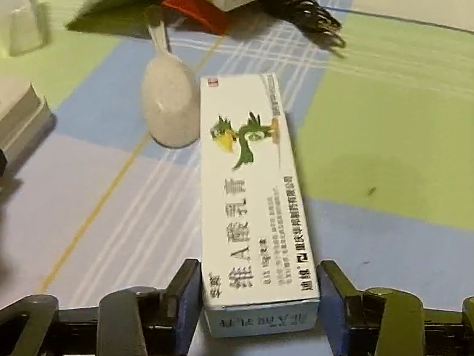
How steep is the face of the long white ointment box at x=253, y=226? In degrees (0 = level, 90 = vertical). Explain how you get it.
Normal (right, down, forward): (-0.06, -0.65, -0.75)
Up: (-0.08, -0.63, -0.77)
Result: 2°.
